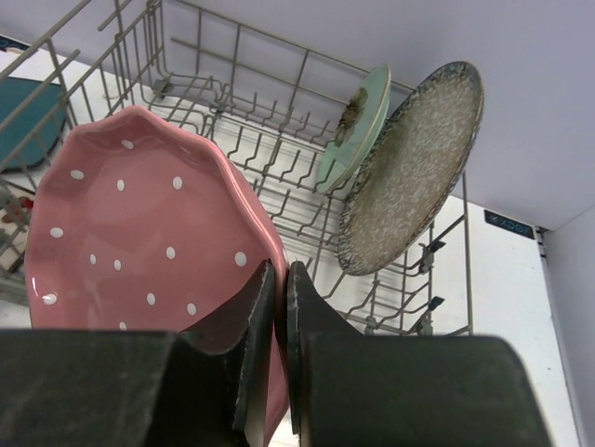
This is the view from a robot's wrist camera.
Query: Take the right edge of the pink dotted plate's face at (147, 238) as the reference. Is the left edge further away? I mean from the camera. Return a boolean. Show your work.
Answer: Normal (right, down, forward): x=-0.45, y=-0.01, z=-0.89
Result: true
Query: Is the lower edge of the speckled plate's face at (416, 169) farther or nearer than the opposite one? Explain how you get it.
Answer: Normal (right, down, forward): x=-0.89, y=-0.41, z=-0.20
Result: nearer
